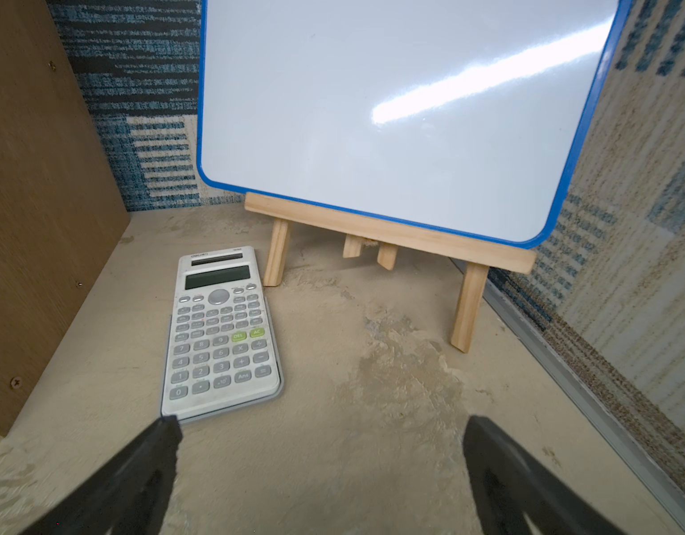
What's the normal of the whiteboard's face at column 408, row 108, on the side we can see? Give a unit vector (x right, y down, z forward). [-0.26, 0.22, -0.94]
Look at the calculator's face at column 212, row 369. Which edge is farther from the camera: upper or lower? Upper
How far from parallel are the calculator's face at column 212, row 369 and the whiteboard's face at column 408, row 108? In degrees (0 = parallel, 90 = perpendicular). 67°
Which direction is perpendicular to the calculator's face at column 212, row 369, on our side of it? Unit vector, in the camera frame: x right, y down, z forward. [0.08, -0.79, -0.61]
